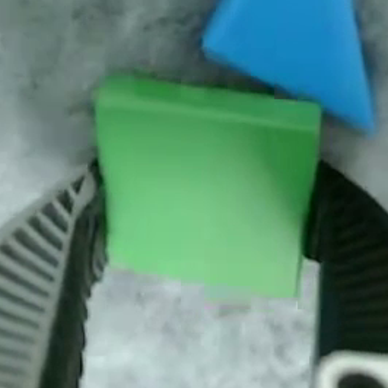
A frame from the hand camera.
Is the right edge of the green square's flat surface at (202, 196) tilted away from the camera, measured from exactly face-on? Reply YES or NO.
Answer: NO
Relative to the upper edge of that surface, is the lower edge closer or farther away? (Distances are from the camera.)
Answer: farther away
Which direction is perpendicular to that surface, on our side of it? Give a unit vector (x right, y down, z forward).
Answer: x=-0.14, y=0.59, z=-0.79
